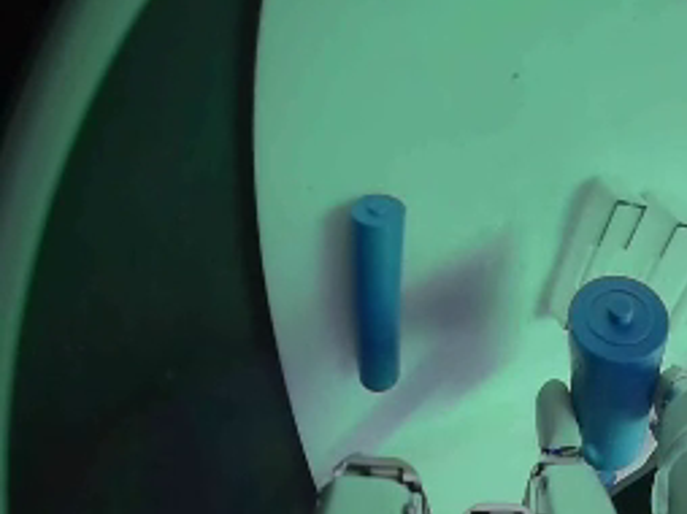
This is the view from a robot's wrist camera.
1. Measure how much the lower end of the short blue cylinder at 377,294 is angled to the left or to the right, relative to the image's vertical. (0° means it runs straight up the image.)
0 degrees
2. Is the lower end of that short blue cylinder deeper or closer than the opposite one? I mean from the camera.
deeper
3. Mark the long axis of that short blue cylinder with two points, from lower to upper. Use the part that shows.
380,391 and 380,195
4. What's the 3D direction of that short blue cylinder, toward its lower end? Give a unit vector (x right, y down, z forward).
[0.06, 0.85, 0.53]
